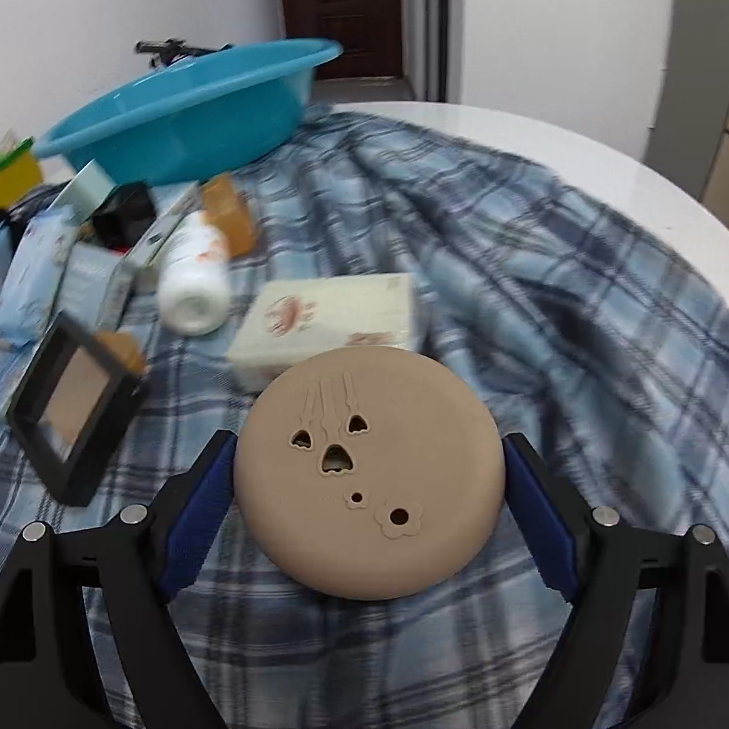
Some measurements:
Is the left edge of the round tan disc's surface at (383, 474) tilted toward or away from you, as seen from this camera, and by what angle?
Away by 2 degrees
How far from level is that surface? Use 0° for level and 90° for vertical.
2 degrees
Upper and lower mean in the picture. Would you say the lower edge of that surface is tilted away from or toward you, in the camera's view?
Toward
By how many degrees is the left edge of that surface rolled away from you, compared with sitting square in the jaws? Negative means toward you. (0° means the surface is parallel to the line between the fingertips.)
4
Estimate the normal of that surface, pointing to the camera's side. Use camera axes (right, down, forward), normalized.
(-0.07, -0.55, -0.83)
